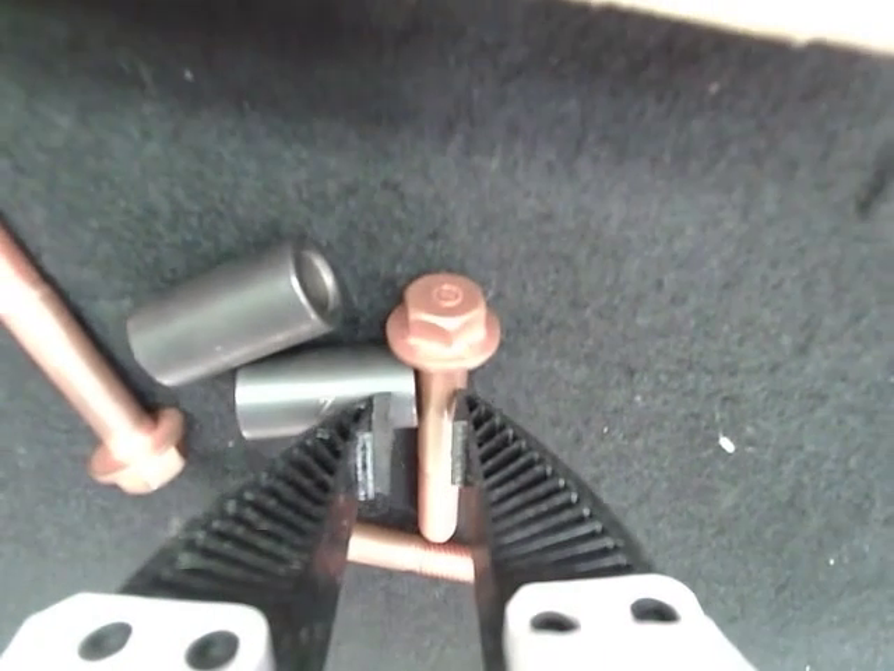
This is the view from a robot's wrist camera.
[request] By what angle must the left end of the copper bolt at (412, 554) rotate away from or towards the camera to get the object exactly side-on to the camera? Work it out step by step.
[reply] Ends: left (350, 541); right (475, 568)
Axis, right to left (right, down, forward): (-0.97, -0.22, -0.06)
Result: Turn it 4° away from the camera.
